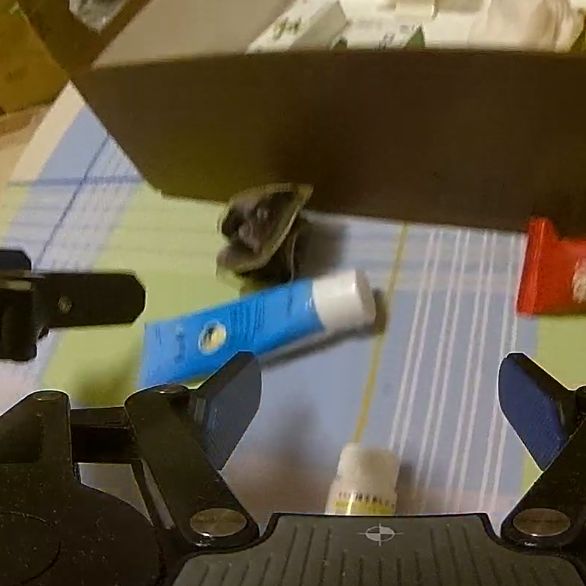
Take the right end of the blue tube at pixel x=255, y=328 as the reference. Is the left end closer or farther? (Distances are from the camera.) farther
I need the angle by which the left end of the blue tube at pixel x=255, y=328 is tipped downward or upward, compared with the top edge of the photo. downward by 15°
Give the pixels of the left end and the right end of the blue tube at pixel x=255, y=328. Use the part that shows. x=130, y=359 and x=379, y=294
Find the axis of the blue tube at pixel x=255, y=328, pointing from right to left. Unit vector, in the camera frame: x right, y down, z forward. x=-0.85, y=0.25, z=0.47
